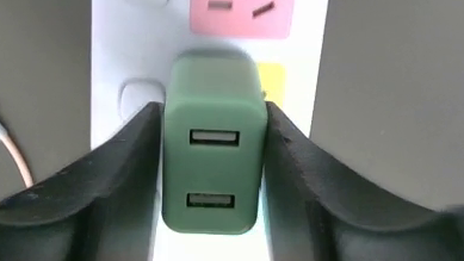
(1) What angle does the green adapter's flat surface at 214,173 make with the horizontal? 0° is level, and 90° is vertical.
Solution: 1 degree.
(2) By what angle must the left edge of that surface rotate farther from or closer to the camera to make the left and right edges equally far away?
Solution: 0 degrees.
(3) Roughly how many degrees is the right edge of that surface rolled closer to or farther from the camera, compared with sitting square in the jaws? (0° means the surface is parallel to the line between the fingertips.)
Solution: 0 degrees.
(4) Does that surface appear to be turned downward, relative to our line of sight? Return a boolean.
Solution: True
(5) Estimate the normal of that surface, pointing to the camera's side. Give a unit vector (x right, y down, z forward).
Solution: x=0.03, y=0.42, z=-0.91
